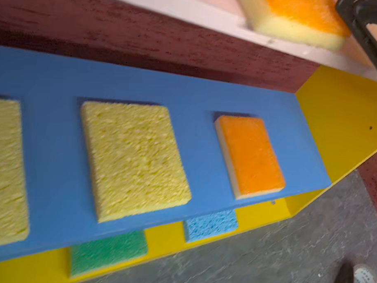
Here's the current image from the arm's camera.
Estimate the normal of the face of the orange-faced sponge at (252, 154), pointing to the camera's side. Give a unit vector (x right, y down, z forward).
x=0.31, y=-0.51, z=-0.80

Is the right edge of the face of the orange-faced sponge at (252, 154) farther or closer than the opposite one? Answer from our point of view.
farther

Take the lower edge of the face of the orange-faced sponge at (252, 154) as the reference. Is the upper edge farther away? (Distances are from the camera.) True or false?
true

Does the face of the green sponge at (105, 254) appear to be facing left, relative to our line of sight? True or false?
false

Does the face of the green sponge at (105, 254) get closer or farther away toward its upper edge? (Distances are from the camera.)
farther away

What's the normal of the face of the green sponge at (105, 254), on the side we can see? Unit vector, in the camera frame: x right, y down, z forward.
x=0.32, y=-0.48, z=-0.82

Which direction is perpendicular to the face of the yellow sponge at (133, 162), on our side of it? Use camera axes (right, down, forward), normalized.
x=0.34, y=-0.51, z=-0.79

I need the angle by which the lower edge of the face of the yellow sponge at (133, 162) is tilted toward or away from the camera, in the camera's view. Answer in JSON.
{"direction": "toward", "degrees": 29}

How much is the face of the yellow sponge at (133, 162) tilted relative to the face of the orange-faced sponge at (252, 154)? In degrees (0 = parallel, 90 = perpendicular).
2°

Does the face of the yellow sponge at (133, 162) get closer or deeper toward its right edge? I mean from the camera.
deeper

